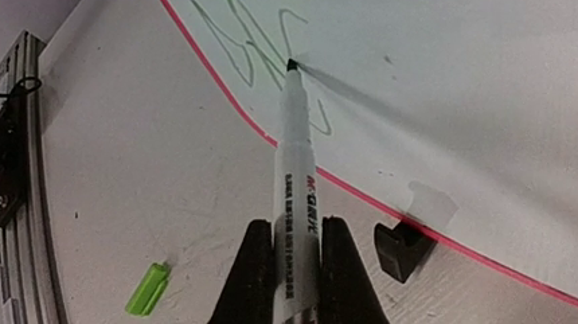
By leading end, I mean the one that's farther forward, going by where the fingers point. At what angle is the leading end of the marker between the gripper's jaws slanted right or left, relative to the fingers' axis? Left by 1°.
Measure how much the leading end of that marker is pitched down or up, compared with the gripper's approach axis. Up by 3°.
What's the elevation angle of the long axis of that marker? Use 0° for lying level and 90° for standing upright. 16°.
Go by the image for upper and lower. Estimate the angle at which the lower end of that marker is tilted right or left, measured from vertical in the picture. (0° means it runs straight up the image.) Right by 1°.
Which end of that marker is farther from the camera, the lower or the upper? The upper end.
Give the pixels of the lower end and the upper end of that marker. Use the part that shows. [299, 323] and [293, 59]
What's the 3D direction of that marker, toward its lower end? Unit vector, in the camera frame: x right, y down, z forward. x=0.00, y=0.76, z=-0.65
